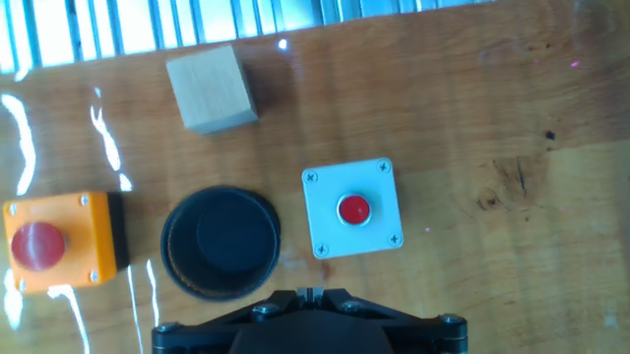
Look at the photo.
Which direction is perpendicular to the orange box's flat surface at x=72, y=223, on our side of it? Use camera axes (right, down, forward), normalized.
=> [0.10, -0.06, -0.99]
